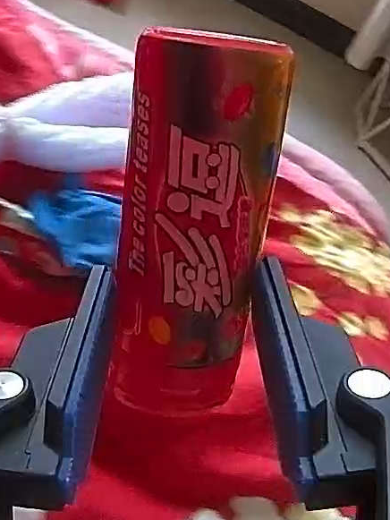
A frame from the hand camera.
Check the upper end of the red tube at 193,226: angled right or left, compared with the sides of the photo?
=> right
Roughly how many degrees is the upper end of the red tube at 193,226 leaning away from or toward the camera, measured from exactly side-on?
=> 24 degrees toward the camera
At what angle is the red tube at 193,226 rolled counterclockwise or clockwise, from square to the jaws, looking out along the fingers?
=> 7 degrees clockwise
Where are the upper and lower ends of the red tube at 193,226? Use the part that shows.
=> 222,33 and 162,418
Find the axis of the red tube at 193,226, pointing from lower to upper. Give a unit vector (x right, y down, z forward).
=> (0.14, -0.90, -0.41)
